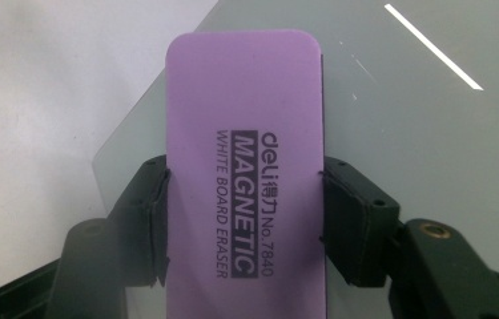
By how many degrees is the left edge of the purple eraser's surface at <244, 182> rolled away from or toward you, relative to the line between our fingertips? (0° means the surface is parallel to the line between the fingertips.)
Away by 4°

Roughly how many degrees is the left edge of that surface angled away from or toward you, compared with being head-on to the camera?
Toward by 2°

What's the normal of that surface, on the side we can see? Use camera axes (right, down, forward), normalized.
x=0.06, y=-0.06, z=-1.00

